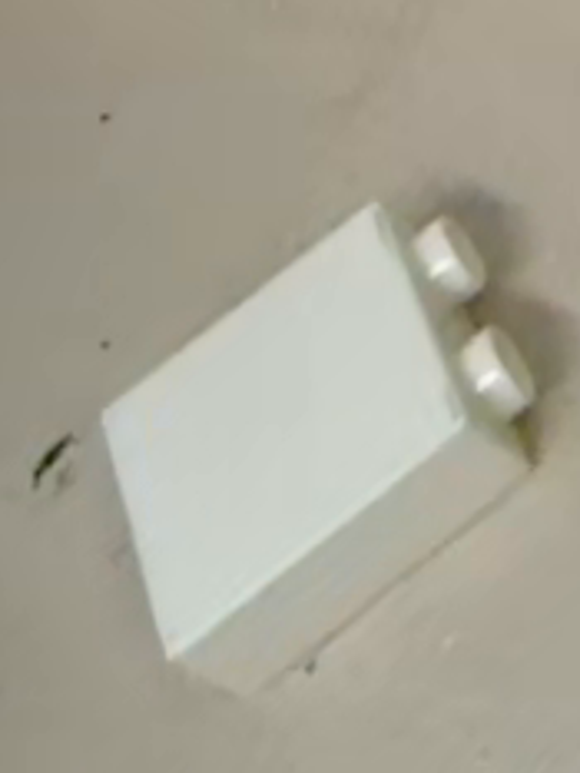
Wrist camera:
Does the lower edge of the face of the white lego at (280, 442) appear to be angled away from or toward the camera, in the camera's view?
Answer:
Toward
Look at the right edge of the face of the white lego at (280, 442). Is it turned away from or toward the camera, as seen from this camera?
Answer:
Toward
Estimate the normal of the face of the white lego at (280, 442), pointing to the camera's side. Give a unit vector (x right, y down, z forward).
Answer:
[-0.56, -0.35, -0.75]
